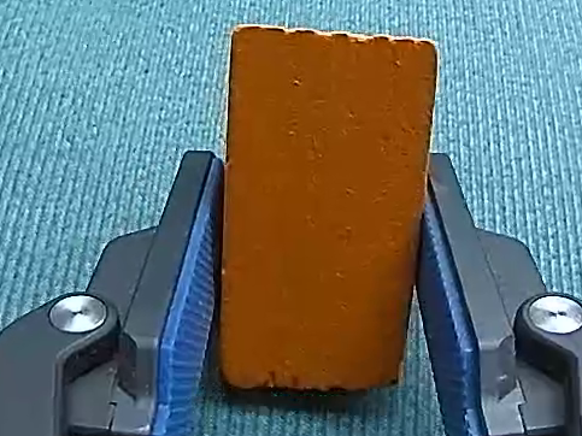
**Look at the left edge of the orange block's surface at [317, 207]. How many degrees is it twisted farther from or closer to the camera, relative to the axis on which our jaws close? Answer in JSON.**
{"direction": "closer", "degrees": 1}

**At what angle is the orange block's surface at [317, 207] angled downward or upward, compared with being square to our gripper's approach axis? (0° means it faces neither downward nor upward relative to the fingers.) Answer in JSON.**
{"direction": "up", "degrees": 13}

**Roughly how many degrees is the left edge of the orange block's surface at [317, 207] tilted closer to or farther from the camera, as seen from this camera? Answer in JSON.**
{"direction": "closer", "degrees": 2}

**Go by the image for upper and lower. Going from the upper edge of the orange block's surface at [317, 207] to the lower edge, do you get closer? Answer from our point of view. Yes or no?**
No

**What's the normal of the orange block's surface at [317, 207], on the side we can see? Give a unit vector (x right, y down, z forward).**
[0.00, 0.35, -0.93]

